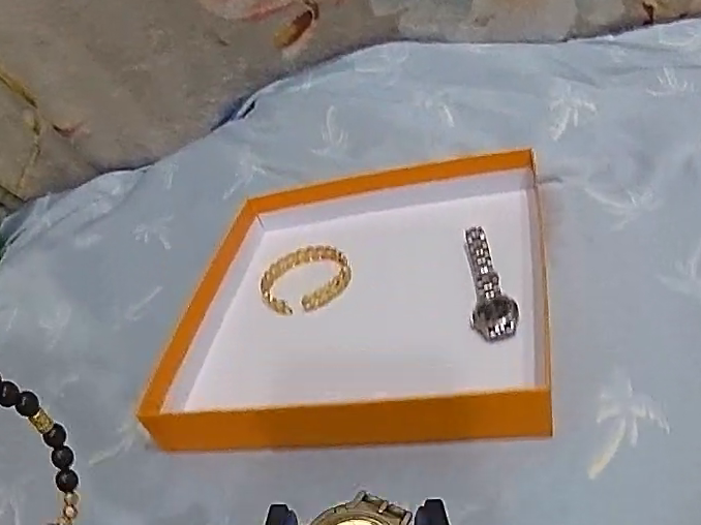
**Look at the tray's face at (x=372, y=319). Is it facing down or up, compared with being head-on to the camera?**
Up

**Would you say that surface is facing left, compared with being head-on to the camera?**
Yep

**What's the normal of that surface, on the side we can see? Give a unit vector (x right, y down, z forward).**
(-0.30, -0.77, -0.56)

